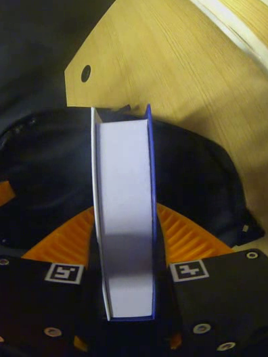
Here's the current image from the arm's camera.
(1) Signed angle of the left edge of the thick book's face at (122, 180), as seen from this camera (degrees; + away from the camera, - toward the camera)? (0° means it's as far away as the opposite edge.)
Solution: 5
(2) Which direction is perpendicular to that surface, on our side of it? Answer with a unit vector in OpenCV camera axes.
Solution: x=-0.04, y=0.02, z=-1.00
